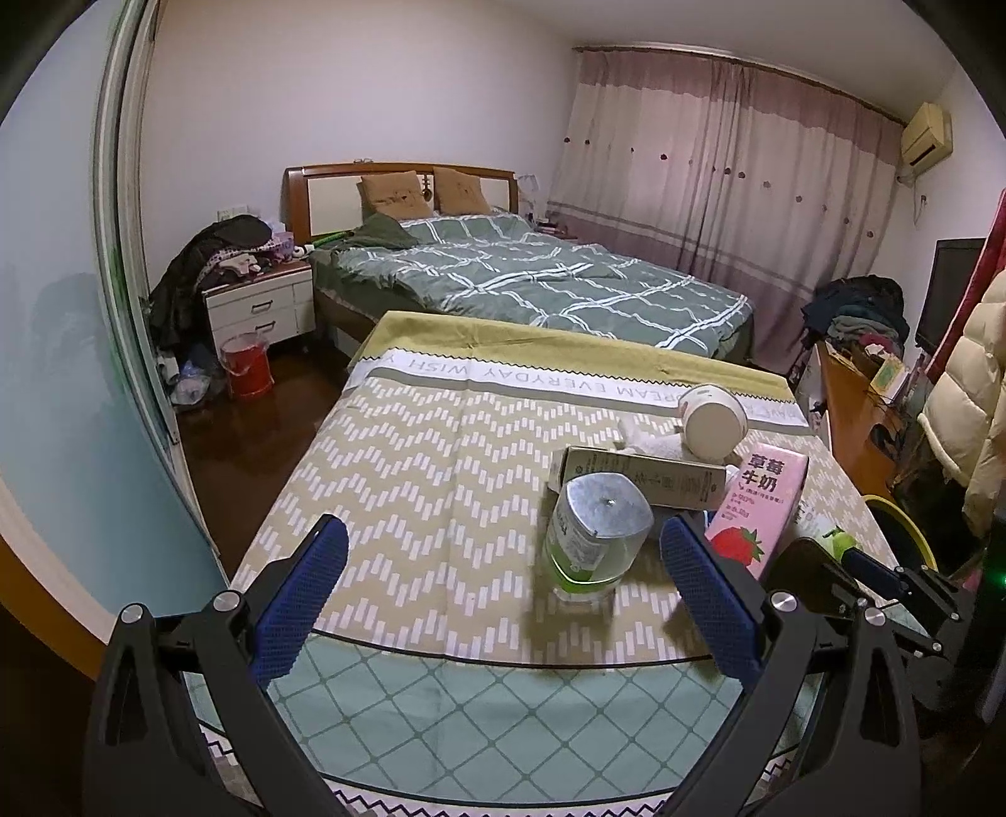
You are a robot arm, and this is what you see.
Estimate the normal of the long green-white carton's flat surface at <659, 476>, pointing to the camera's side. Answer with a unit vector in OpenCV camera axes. x=-0.02, y=0.01, z=-1.00
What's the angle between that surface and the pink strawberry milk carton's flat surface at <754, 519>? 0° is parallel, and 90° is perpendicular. 57 deg.
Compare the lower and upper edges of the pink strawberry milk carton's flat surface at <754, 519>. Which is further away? The upper edge.
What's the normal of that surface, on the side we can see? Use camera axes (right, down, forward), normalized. x=-0.37, y=-0.75, z=-0.54
